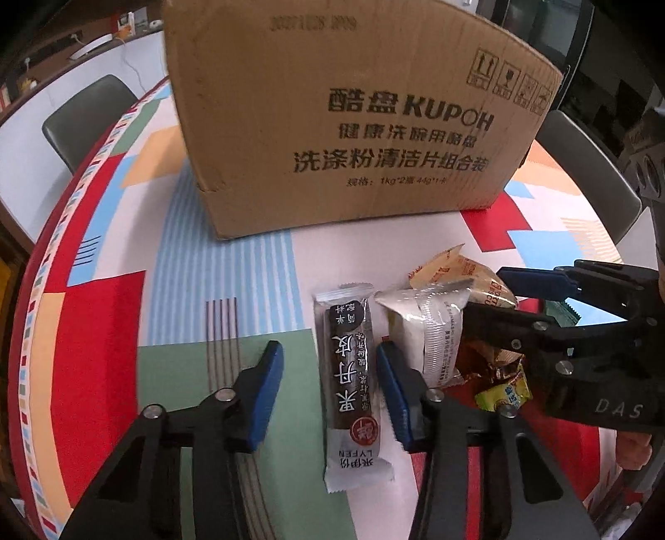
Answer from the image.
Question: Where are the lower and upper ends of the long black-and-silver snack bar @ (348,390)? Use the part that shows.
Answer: (356,491) and (339,286)

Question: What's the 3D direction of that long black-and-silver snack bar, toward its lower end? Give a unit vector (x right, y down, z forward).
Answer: (0.07, 0.86, -0.50)

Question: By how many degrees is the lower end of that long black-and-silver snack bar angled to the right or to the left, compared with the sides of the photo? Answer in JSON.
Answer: {"direction": "right", "degrees": 5}

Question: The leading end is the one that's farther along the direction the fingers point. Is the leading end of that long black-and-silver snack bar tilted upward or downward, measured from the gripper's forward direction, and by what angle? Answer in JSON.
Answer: {"direction": "up", "degrees": 47}

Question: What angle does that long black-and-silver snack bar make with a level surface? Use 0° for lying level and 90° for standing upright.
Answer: 1°

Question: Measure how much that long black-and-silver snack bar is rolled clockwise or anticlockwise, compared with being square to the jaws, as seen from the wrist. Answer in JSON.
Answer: {"direction": "anticlockwise", "degrees": 5}

